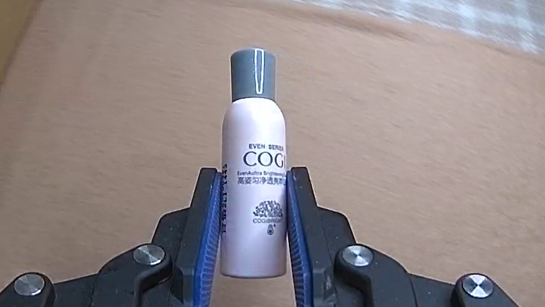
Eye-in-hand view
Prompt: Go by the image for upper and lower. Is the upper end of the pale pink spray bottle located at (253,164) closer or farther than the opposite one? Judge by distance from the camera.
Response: farther

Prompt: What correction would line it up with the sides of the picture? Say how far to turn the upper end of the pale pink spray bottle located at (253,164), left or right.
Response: turn it 1° left

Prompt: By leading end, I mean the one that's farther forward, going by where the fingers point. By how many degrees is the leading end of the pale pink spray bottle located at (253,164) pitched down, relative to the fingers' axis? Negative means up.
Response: -54

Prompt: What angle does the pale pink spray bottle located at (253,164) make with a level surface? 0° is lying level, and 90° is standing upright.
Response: 7°

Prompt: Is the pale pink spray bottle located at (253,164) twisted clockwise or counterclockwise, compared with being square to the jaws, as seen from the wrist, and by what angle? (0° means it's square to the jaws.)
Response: 1° clockwise

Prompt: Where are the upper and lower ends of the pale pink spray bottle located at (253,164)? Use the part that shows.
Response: (255,48) and (252,279)

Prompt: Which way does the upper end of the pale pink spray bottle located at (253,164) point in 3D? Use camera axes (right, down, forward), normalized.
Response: (0.00, -0.99, 0.17)

